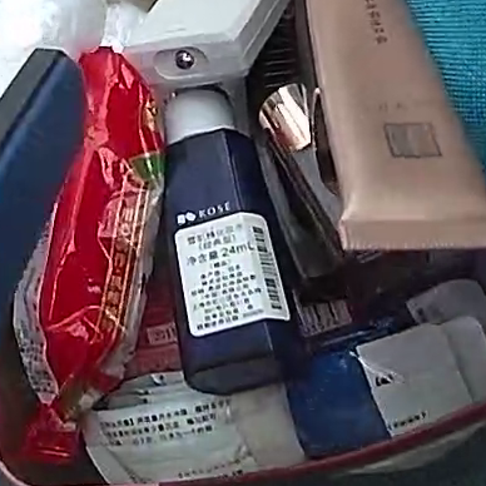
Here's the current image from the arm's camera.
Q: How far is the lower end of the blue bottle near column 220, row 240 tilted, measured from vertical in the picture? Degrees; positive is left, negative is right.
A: -9
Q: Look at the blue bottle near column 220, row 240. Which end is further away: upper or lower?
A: upper
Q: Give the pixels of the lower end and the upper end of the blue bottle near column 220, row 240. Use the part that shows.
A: column 248, row 391 and column 197, row 88
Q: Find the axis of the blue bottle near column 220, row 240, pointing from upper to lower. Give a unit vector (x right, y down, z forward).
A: [0.14, 0.86, -0.50]
